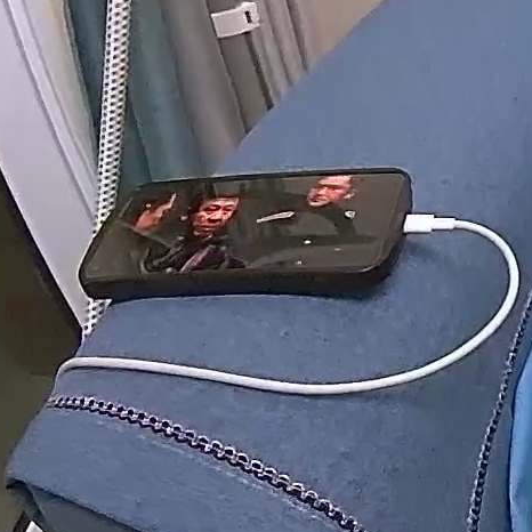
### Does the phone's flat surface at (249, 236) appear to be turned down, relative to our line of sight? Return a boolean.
false

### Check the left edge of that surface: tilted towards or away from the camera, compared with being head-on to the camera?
away from the camera

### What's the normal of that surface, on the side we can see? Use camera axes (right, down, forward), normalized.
[-0.25, -0.76, -0.60]

